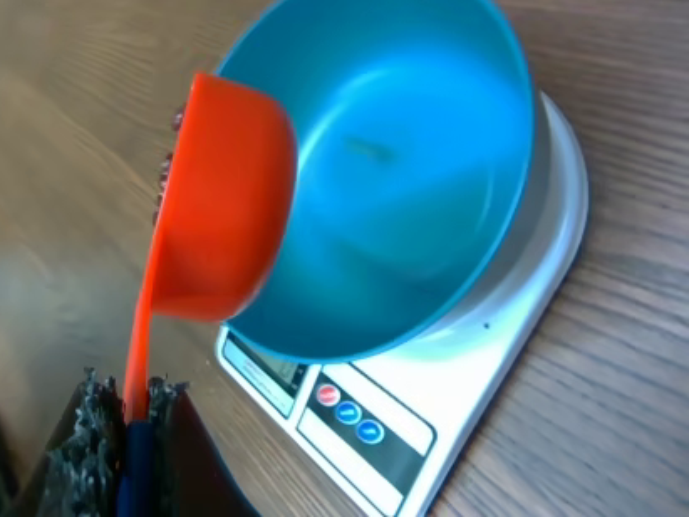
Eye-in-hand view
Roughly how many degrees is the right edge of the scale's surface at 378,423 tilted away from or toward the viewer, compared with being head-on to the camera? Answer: toward by 34°
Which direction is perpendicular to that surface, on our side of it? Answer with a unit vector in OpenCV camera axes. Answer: [-0.59, -0.06, -0.80]
